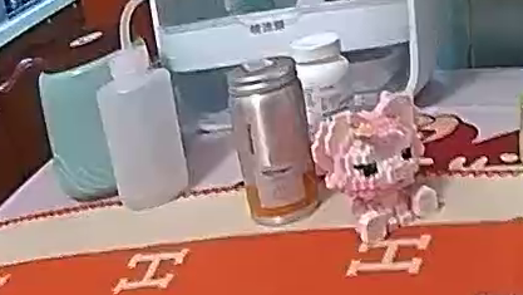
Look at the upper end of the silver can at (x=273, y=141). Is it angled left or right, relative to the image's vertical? Left
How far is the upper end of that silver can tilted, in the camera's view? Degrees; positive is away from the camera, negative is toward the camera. -17
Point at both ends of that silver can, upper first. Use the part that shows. (x=261, y=59) and (x=287, y=222)
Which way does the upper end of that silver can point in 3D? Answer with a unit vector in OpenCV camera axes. [-0.19, -0.94, -0.30]
